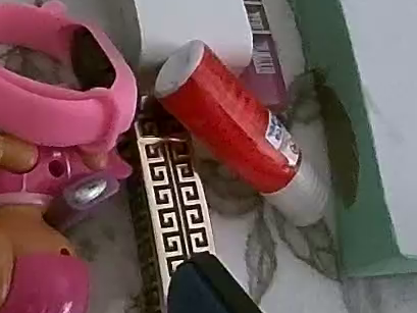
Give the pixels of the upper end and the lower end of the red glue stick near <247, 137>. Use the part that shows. <170, 57> and <320, 219>
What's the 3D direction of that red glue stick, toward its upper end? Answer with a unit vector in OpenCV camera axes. x=-0.63, y=-0.61, z=-0.48
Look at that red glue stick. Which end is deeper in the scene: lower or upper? The lower end
